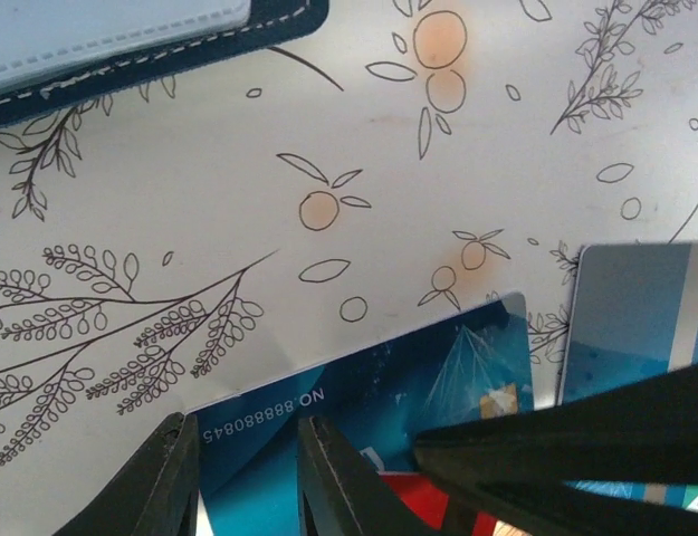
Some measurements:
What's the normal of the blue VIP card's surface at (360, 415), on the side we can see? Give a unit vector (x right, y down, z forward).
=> (0.48, 0.17, -0.86)
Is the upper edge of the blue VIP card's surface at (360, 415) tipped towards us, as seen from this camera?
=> yes
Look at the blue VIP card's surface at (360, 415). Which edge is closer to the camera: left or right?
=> the left edge
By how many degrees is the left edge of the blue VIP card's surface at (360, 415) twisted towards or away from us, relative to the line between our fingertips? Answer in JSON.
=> {"direction": "towards", "degrees": 17}
